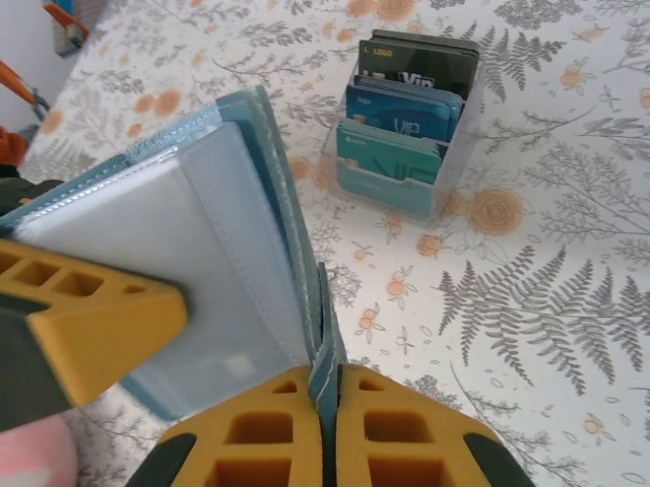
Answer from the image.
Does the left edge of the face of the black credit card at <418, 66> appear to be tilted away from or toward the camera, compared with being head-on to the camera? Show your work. Normal (right, down, forward): (-0.56, 0.49, -0.67)
Result: away
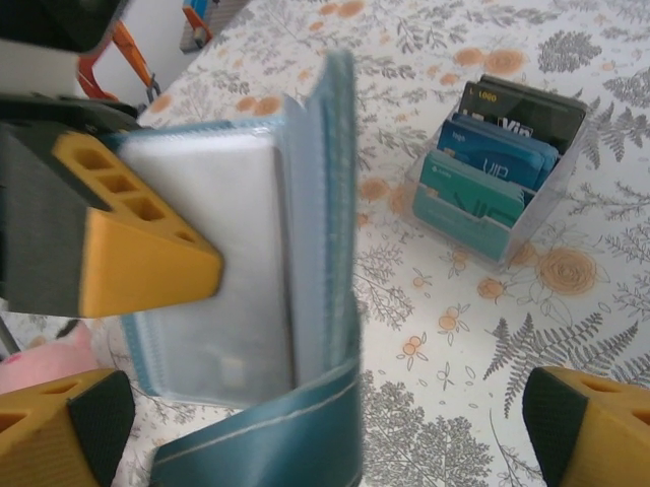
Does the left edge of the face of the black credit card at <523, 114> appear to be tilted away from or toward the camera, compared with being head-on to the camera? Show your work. Normal (right, down, forward): (-0.73, 0.27, -0.63)
Result: away
